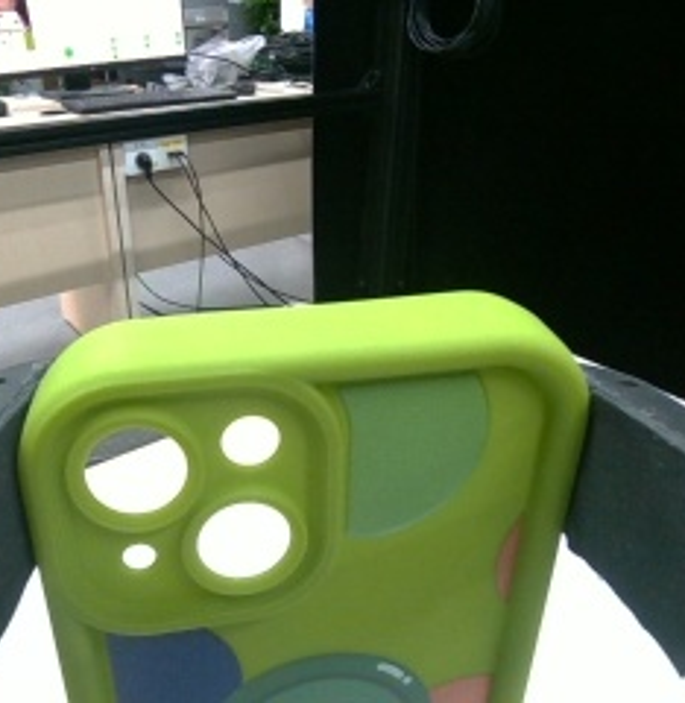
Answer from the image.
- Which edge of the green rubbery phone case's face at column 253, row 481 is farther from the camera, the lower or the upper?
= the lower edge
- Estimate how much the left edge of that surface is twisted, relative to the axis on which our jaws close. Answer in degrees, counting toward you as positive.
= 6
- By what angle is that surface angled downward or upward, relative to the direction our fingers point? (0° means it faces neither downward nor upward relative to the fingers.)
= 1° downward
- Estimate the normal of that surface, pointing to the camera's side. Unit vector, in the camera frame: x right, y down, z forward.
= (0.25, 0.31, -0.92)
